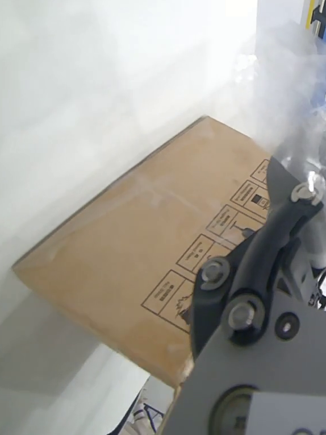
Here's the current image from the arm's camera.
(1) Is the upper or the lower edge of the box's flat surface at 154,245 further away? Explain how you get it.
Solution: Normal (right, down, forward): (-0.17, -0.44, -0.88)
Result: Upper
